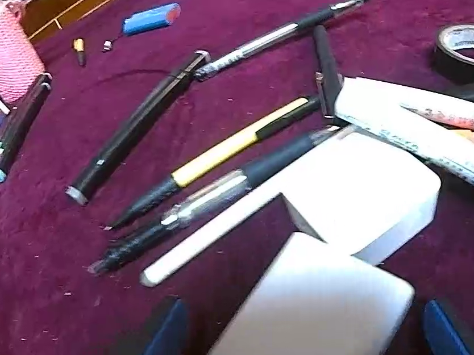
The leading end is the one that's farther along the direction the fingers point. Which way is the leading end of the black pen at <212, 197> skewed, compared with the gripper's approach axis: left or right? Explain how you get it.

Ends: right <338, 124>; left <91, 275>
Axis, left to right (right, down, forward): (0.86, -0.51, 0.02)
Fingers: (0.18, -0.19, 0.96)
Result: Right.

